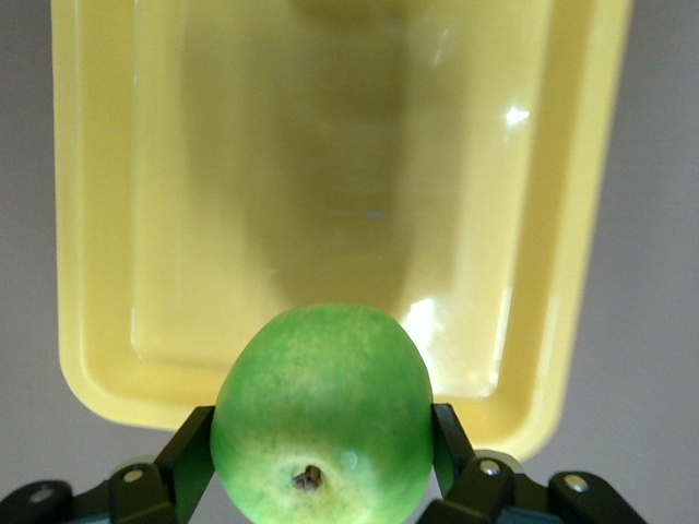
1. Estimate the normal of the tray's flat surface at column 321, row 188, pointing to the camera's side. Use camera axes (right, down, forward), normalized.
[-0.08, 0.13, -0.99]
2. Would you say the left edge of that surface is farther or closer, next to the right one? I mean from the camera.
farther
